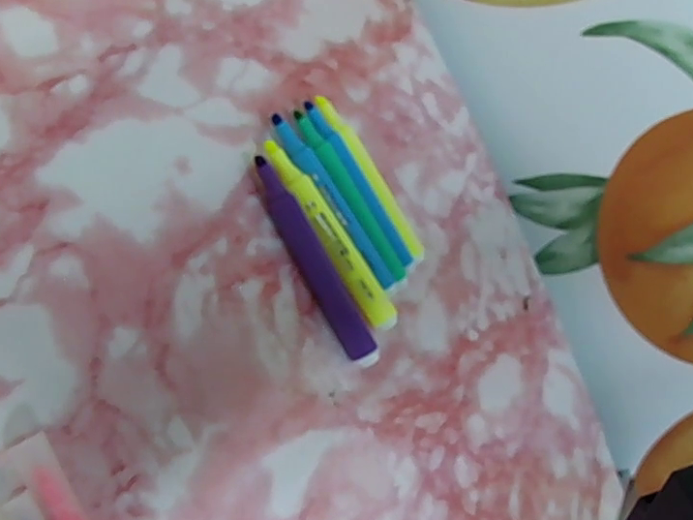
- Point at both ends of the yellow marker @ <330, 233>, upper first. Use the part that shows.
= <270, 139> and <391, 327>
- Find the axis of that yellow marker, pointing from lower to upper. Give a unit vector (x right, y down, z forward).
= (-0.53, -0.82, -0.21)
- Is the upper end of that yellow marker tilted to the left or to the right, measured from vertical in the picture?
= Left
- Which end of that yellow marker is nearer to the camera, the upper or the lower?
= Upper
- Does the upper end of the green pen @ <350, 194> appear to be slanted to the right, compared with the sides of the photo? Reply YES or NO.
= NO
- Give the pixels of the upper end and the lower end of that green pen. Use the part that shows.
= <296, 109> and <404, 279>
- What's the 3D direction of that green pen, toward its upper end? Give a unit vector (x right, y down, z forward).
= (-0.54, -0.83, -0.15)
